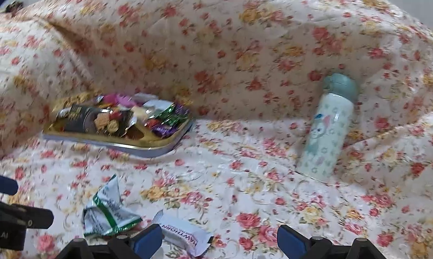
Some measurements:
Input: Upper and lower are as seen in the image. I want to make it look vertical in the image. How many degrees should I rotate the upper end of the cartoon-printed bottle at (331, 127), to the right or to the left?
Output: turn it left by 18°
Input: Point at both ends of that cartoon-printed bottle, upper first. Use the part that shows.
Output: (345, 75) and (312, 179)
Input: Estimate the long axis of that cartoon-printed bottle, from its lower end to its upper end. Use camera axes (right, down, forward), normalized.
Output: [0.29, -0.95, -0.06]
